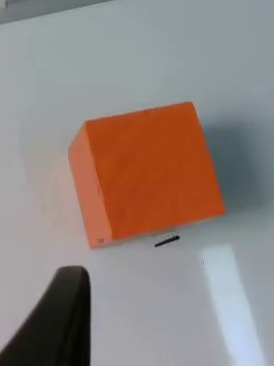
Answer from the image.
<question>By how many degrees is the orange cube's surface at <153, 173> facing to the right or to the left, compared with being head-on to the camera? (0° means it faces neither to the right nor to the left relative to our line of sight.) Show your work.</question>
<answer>Normal (right, down, forward): (0.24, -0.20, -0.95)
Result: Right by 16 degrees.</answer>
